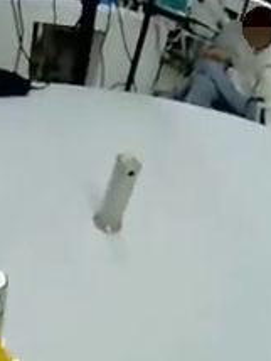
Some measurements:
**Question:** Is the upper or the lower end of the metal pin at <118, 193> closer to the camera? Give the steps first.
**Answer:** Ends: upper <131, 155>; lower <104, 231>
Axis, lower to upper (right, down, forward): (0.33, -0.81, -0.48)
Result: upper

